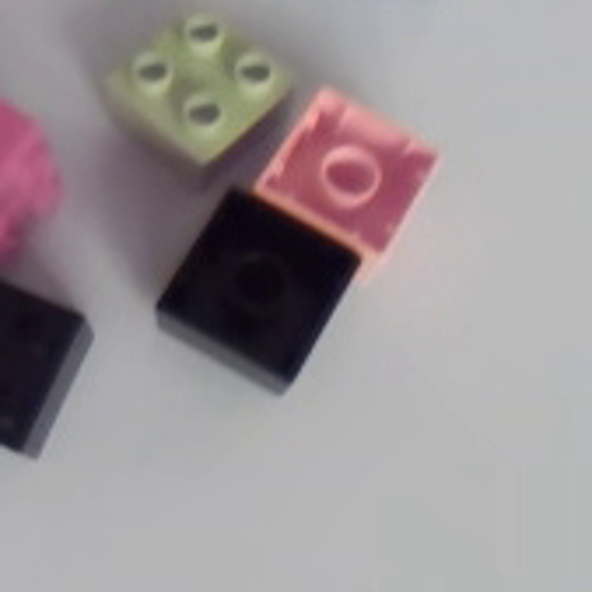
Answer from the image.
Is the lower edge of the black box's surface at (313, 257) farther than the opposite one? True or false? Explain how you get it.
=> Normal (right, down, forward): (0.06, -0.24, -0.97)
Result: False.
